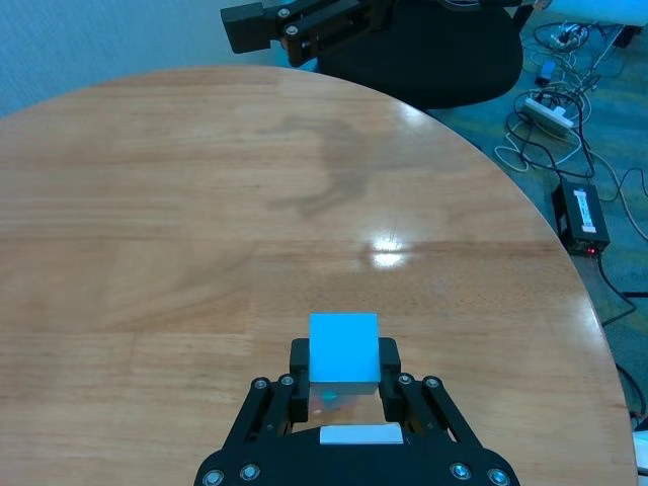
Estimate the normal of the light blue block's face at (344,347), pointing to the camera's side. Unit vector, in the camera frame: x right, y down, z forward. x=-0.01, y=-0.62, z=-0.79
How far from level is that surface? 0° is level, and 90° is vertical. 5 deg.
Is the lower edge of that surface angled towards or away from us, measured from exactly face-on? Towards.
